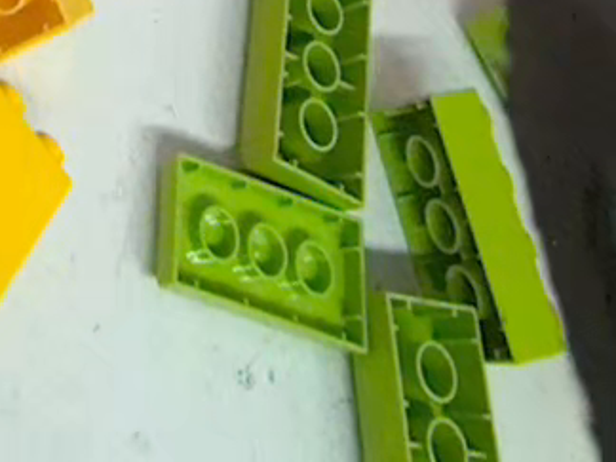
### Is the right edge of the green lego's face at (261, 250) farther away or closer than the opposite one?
Farther away

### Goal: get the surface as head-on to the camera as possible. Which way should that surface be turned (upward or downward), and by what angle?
Turn it 6° down

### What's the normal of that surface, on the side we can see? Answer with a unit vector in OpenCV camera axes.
[0.57, -0.11, -0.81]

